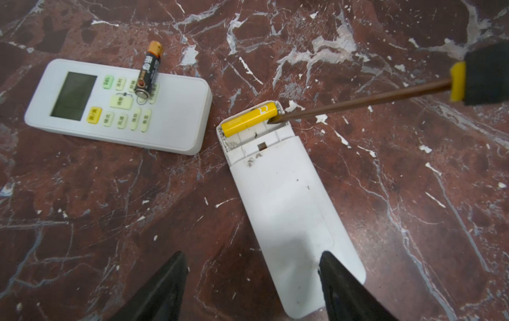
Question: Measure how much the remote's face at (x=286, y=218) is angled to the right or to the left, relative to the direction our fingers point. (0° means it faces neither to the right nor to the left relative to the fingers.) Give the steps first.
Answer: Normal (right, down, forward): x=0.01, y=-0.21, z=-0.98
Fingers: x=-0.02, y=-0.45, z=0.89
Result: 1 degree left

